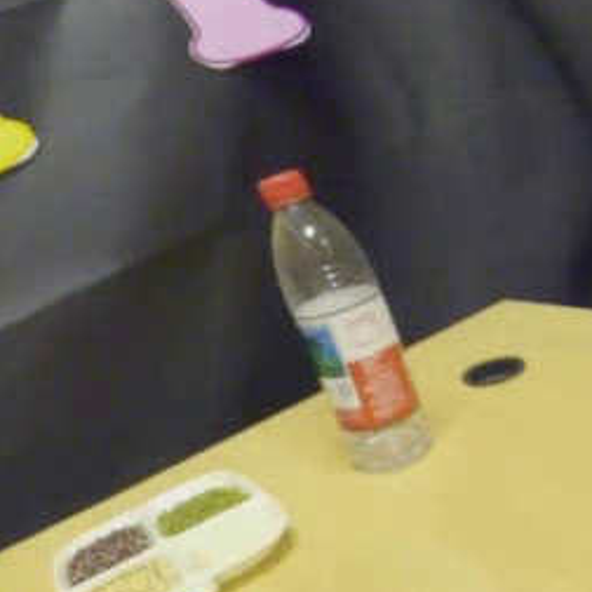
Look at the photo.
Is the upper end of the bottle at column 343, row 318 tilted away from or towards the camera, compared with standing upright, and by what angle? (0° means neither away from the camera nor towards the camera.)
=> 3 deg away
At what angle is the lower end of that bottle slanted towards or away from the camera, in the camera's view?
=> 8 deg away
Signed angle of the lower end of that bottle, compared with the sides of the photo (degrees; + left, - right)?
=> -21
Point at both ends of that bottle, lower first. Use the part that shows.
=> column 392, row 469 and column 280, row 172
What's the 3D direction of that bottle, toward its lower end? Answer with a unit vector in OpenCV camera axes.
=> (0.31, 0.95, 0.08)
